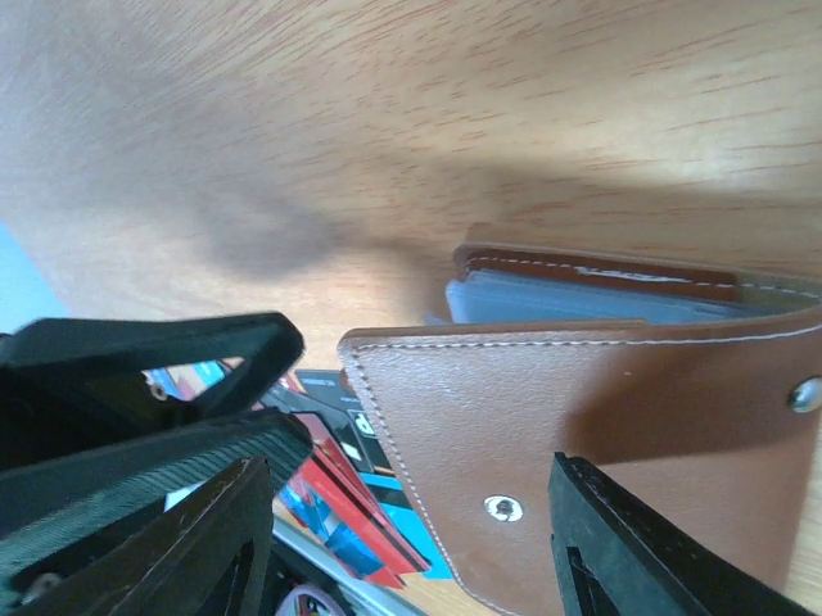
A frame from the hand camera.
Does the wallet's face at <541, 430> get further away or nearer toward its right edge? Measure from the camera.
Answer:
nearer
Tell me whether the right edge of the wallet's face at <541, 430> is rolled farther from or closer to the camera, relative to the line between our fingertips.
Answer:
closer to the camera
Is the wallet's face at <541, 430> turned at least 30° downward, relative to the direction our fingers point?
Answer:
no
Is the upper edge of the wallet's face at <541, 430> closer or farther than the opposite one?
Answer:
closer
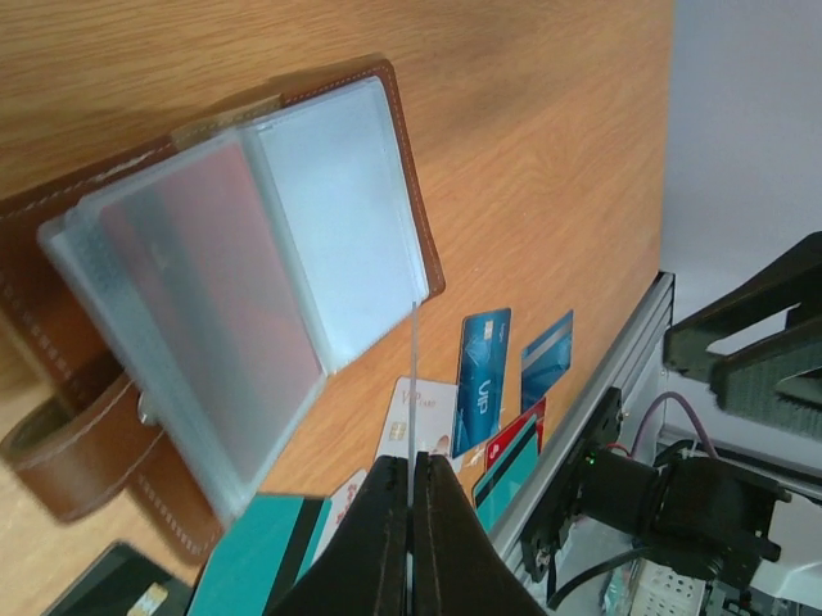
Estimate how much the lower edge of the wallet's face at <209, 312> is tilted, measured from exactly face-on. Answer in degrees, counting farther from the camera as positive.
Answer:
-2
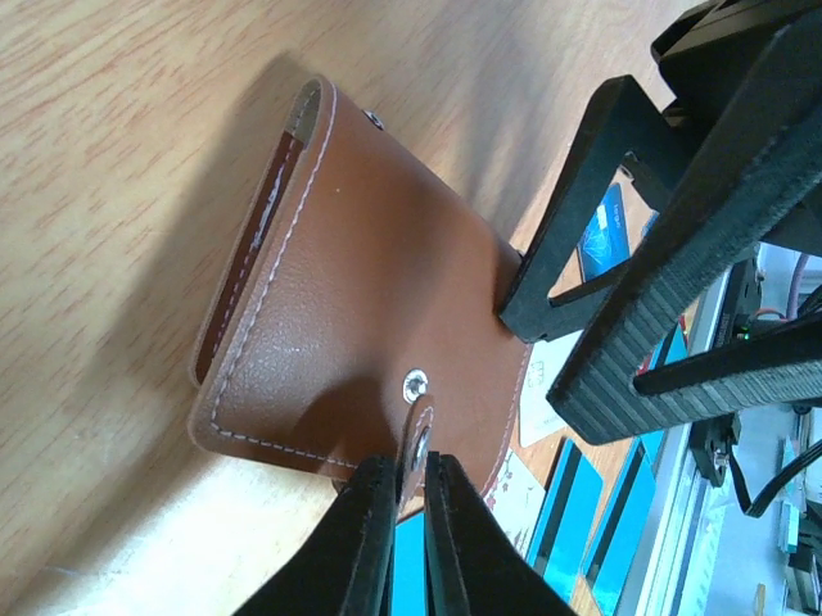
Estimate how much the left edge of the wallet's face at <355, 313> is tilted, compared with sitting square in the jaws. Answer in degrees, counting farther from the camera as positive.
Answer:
-50
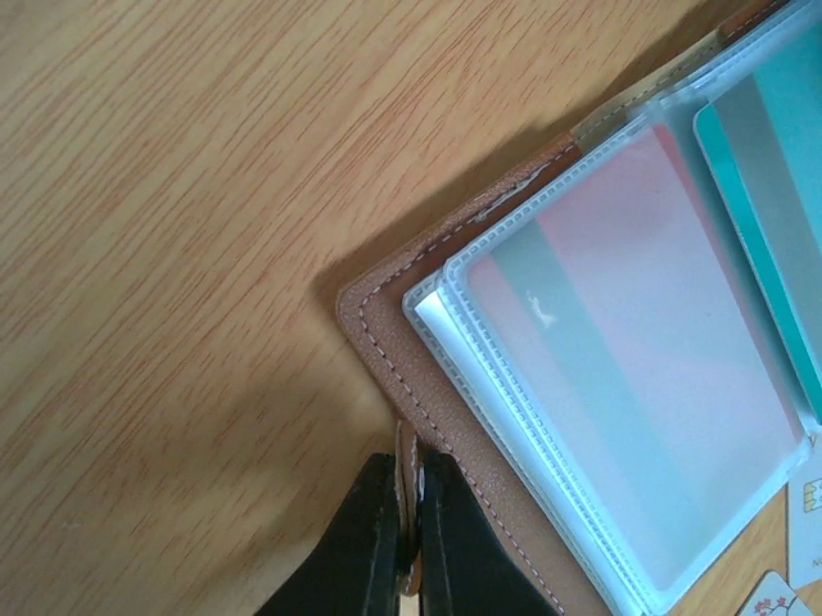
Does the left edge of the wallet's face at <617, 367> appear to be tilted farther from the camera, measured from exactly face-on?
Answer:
no
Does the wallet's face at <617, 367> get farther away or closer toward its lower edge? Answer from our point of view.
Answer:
farther away
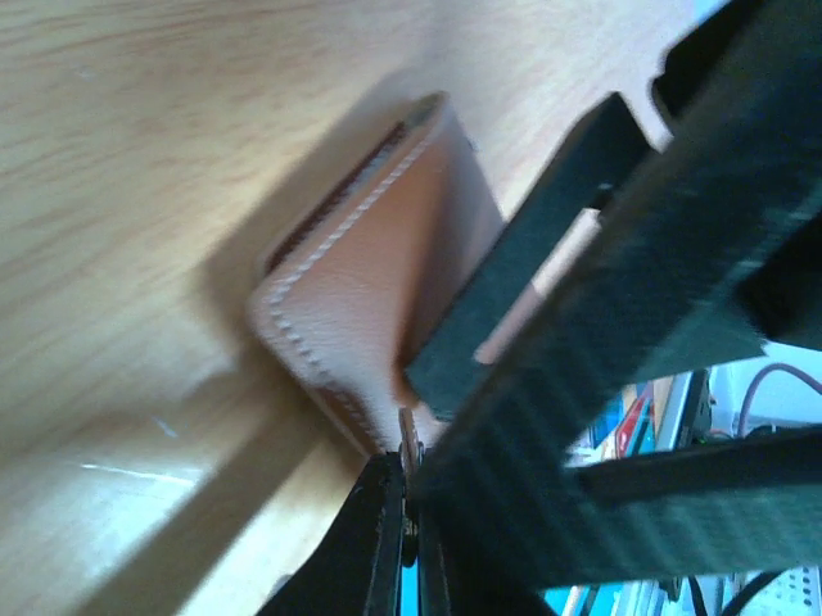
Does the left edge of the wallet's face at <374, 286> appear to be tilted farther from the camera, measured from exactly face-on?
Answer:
no
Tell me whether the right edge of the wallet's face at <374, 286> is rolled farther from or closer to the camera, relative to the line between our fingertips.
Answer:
farther from the camera
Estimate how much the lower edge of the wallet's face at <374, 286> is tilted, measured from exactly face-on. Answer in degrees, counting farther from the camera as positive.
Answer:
-6
